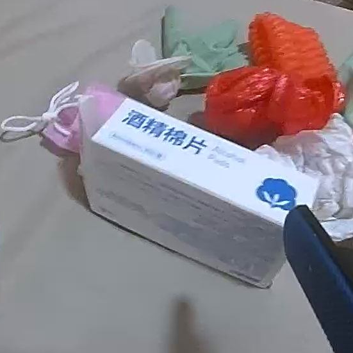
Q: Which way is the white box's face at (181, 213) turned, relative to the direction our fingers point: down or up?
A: Down
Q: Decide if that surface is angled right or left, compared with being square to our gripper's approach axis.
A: Left
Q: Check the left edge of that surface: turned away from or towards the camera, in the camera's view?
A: Away
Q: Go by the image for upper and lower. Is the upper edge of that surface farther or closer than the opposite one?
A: Closer
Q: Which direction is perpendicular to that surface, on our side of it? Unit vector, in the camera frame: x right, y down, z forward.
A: [-0.43, 0.63, -0.64]
